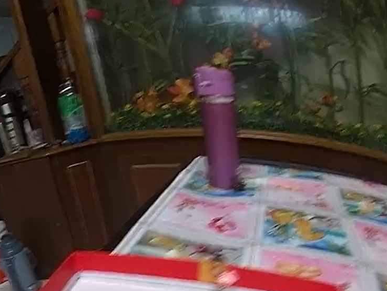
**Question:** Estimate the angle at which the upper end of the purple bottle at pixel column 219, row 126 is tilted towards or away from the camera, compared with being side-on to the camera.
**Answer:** towards the camera by 8 degrees

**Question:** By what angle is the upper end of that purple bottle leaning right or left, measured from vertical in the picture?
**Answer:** left by 7 degrees

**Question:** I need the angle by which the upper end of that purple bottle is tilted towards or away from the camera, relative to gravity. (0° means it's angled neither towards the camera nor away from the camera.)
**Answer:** towards the camera by 1 degree

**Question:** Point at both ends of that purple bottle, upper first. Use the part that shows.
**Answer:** column 209, row 65 and column 225, row 189

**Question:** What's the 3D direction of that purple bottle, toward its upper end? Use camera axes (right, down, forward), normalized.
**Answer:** x=-0.10, y=-0.98, z=-0.19

